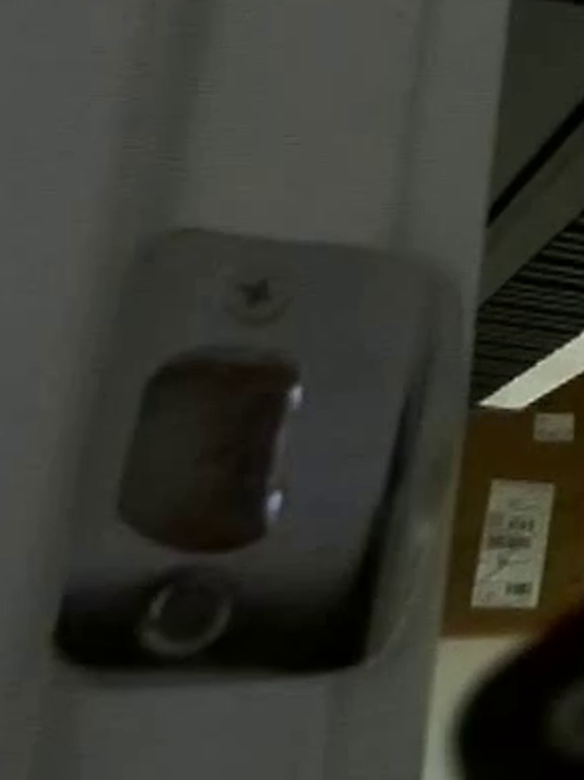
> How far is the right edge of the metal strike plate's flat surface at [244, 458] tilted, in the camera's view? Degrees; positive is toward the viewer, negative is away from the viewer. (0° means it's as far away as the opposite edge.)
-7
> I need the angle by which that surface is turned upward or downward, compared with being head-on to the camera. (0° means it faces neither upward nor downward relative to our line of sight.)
4 degrees up
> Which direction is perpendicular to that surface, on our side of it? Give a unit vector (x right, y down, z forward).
[0.14, -0.10, -0.98]
